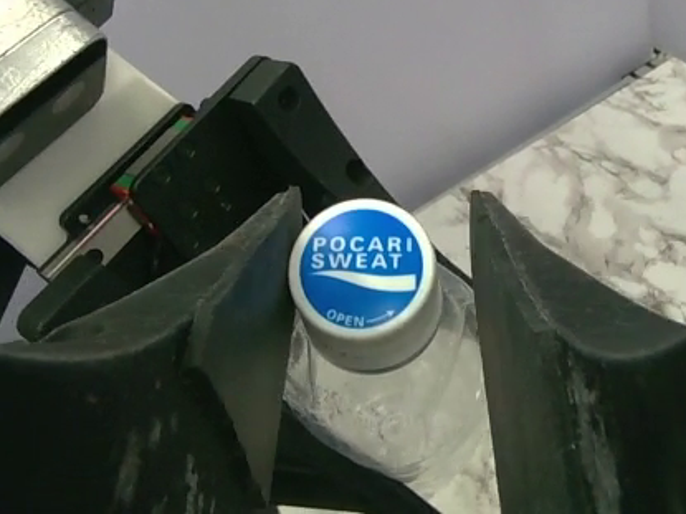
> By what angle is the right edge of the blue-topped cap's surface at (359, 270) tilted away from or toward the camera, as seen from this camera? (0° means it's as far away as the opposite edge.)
6 degrees toward the camera
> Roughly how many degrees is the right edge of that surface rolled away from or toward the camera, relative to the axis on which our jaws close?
0 degrees
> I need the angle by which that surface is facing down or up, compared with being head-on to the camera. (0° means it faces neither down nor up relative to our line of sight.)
18 degrees up
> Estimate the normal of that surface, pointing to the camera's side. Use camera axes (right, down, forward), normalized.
[-0.12, -0.32, -0.94]
